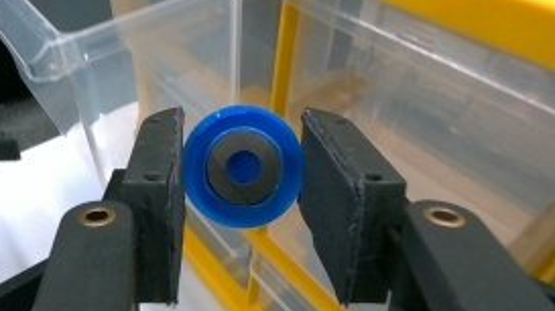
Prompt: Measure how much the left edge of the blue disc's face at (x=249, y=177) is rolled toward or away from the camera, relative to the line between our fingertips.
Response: toward the camera by 1 degree

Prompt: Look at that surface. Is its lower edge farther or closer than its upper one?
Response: farther

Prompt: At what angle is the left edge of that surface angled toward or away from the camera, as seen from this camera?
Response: toward the camera by 7 degrees

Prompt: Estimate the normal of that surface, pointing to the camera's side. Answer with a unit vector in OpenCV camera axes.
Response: (0.19, 0.16, -0.97)

